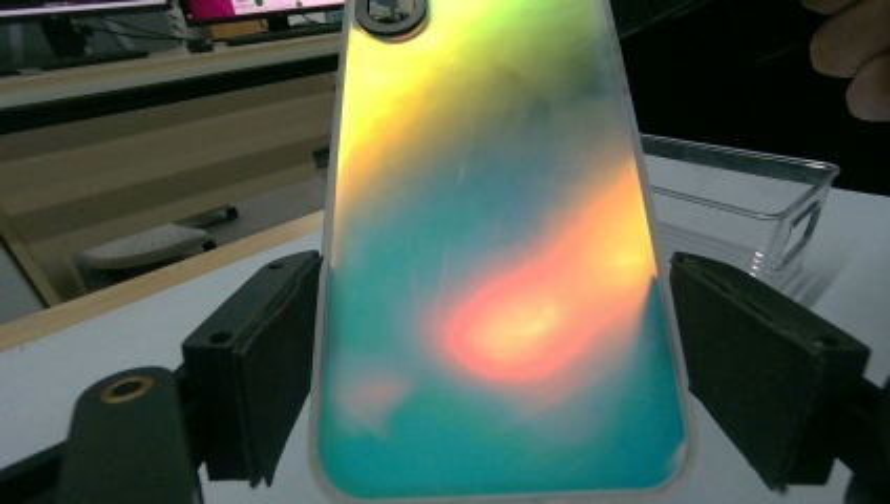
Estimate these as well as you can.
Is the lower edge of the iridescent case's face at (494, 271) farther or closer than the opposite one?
Closer.
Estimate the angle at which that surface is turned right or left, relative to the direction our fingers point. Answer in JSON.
{"direction": "left", "degrees": 3}
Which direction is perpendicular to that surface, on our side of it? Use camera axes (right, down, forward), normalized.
[-0.04, -0.26, -0.96]
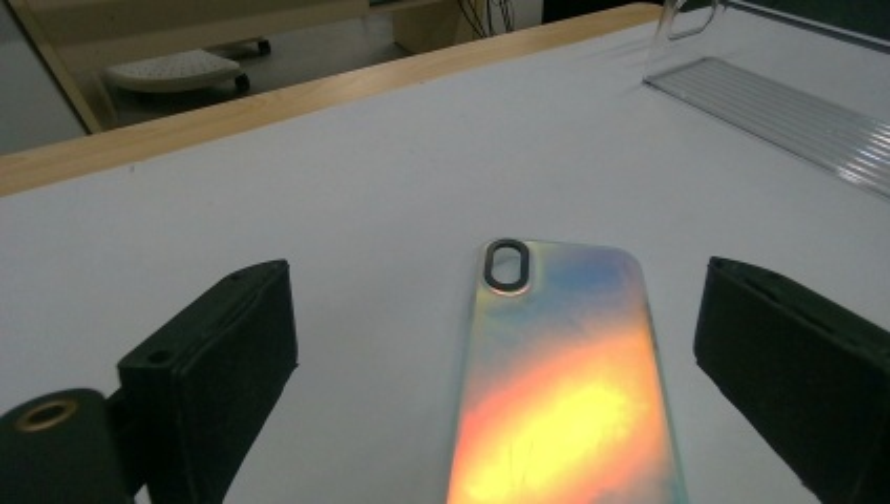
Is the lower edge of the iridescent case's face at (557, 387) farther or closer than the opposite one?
Closer.
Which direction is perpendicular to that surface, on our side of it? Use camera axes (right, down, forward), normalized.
[-0.01, -0.72, -0.69]
